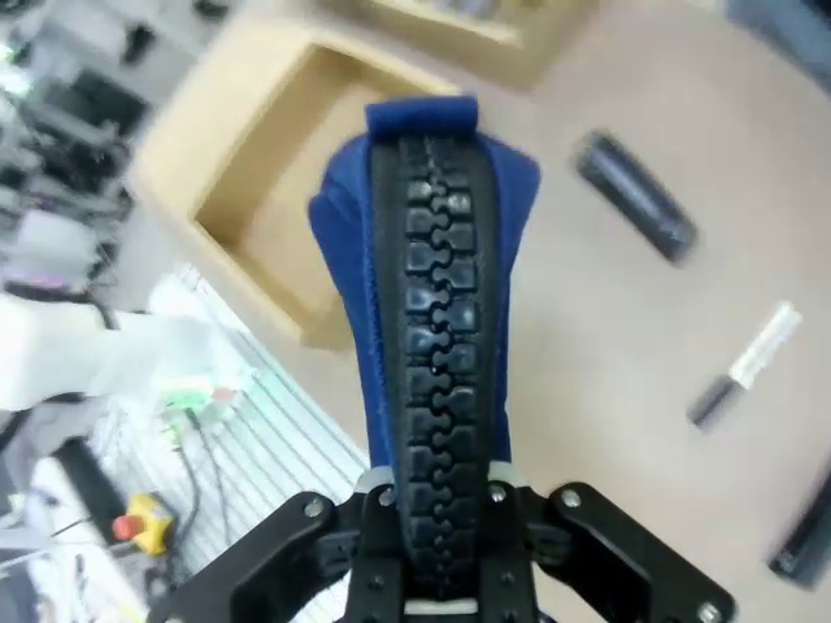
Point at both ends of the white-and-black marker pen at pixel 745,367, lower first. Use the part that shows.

692,423 and 795,308

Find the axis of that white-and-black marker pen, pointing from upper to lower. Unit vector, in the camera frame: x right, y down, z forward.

(-0.72, 0.68, 0.14)

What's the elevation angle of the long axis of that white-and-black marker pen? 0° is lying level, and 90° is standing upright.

1 deg

